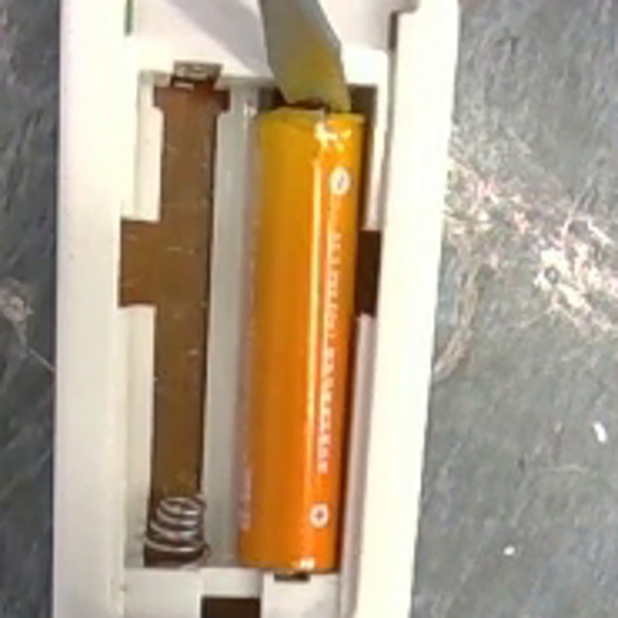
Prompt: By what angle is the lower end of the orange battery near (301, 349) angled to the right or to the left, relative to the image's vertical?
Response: to the left by 3 degrees

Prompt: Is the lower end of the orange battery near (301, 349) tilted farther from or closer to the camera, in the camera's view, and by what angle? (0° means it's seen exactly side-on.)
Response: farther from the camera by 2 degrees

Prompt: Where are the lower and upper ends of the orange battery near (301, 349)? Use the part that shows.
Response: (287, 573) and (315, 110)

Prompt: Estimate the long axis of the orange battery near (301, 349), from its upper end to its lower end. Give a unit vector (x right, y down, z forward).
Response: [-0.06, 1.00, 0.01]

